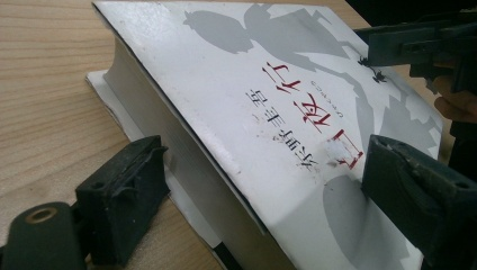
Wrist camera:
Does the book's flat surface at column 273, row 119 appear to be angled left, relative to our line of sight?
No.
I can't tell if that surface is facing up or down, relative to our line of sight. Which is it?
Up.
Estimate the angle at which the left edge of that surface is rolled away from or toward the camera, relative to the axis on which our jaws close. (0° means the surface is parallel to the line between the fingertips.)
Toward by 28°.
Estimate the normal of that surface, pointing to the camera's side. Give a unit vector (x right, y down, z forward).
x=0.47, y=-0.49, z=-0.73
